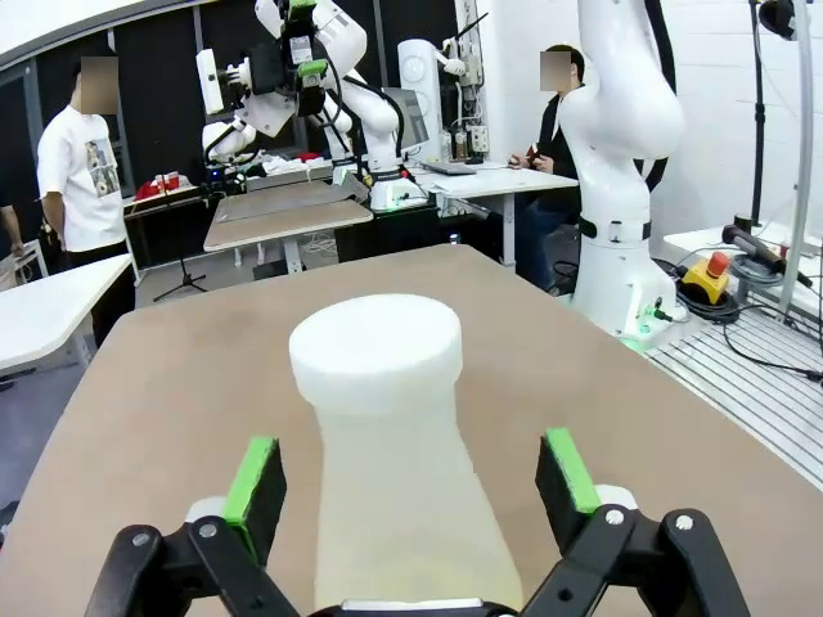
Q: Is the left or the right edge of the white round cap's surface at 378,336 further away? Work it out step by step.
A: Normal (right, down, forward): (-0.08, -0.90, -0.44)
Result: Left
